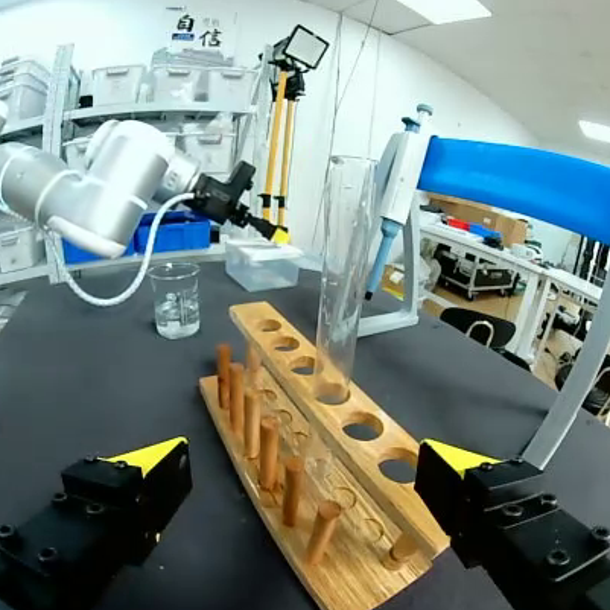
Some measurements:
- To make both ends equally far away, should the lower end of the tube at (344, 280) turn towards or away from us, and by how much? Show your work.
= Ends: lower (328, 403); upper (356, 157)
Axis, upper to lower (right, down, forward): (-0.06, 0.91, 0.40)
Result: turn it towards us by 22°
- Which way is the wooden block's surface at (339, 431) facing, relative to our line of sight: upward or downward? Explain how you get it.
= Normal (right, down, forward): (0.06, -0.92, -0.40)
Result: up
